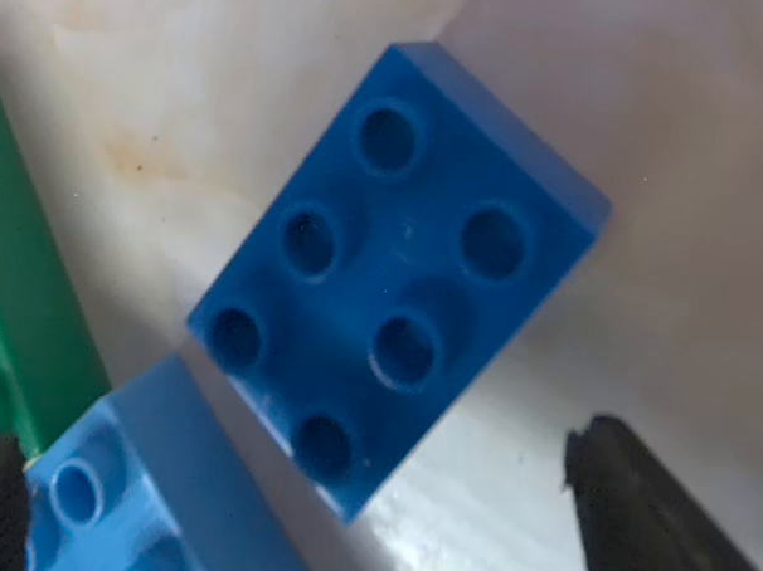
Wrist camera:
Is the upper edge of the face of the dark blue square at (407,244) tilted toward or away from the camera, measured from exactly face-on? Toward the camera
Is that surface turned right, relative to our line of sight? Nope
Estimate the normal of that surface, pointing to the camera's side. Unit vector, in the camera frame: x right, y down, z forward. [-0.31, 0.23, -0.92]
